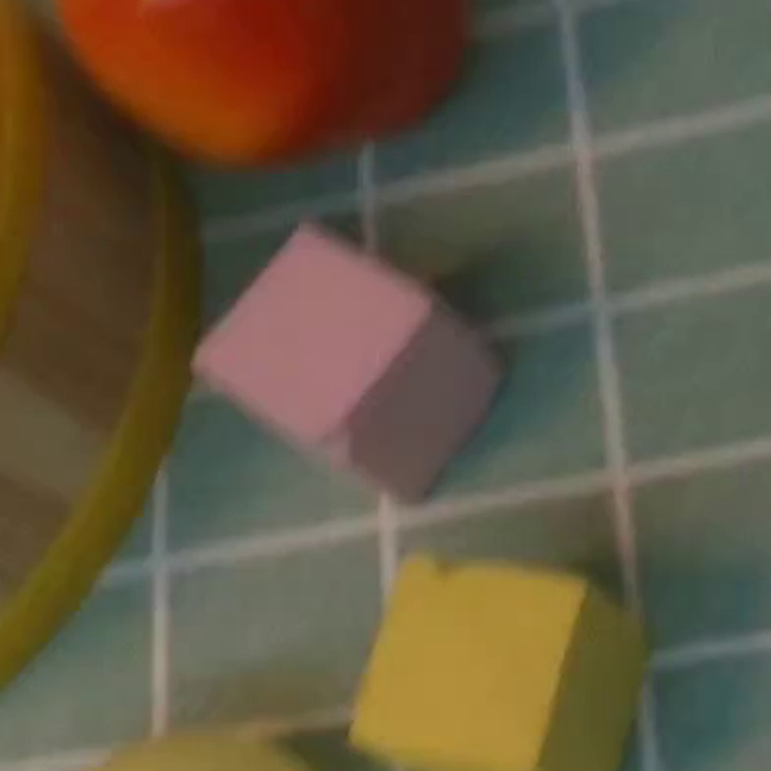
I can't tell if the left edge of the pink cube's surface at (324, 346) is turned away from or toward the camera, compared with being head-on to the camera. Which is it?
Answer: away from the camera
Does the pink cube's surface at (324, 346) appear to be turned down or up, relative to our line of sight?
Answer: up
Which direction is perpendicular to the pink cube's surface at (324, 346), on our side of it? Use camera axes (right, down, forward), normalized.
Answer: (-0.43, -0.46, -0.78)
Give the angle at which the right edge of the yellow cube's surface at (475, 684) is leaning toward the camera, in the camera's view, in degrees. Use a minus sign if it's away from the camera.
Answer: 26
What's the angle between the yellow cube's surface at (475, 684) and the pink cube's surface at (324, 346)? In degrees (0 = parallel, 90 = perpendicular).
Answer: 3°
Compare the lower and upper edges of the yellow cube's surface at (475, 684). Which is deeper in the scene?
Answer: the upper edge
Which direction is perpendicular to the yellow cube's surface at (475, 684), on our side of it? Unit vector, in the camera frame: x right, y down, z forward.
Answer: (-0.45, -0.42, -0.79)
